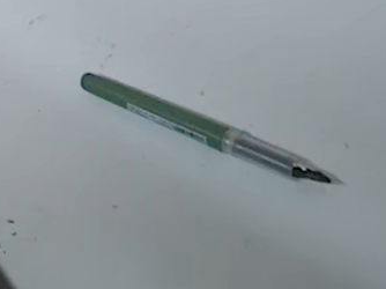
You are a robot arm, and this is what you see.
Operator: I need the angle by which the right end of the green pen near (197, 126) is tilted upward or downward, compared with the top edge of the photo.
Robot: Down by 22 deg
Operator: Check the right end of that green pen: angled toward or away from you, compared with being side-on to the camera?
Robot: Toward
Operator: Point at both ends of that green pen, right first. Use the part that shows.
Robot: (333, 181) and (81, 78)
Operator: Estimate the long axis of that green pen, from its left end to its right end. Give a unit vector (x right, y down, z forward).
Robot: [0.88, 0.32, -0.36]
